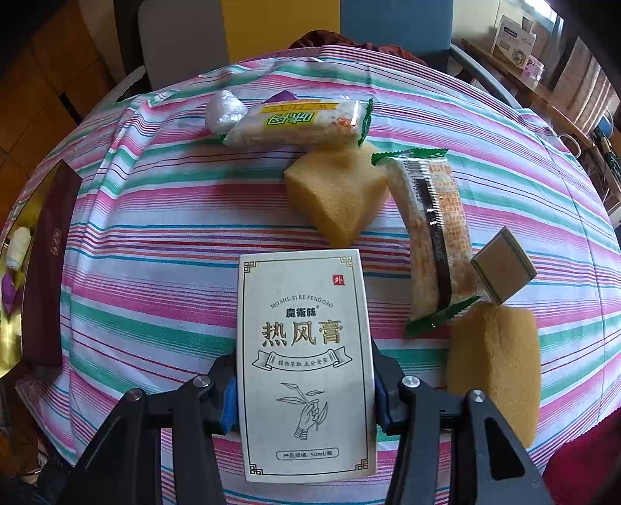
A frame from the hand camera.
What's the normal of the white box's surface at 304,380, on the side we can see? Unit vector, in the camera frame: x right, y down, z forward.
x=-0.02, y=-0.45, z=-0.89

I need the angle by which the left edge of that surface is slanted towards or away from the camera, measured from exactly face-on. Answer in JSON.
{"direction": "away", "degrees": 2}

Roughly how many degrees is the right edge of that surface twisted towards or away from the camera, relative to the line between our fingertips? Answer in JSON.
{"direction": "towards", "degrees": 2}

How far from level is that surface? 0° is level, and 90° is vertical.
2 degrees

